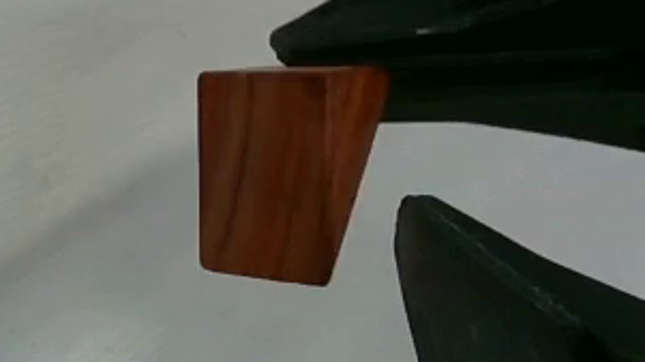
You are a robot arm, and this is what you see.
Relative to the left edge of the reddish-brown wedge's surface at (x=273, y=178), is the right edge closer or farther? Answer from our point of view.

closer

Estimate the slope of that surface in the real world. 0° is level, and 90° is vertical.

64°

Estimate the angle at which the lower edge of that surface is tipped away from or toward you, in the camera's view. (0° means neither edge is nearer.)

7° away

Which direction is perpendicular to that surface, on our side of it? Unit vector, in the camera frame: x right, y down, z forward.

[-0.31, 0.12, -0.94]

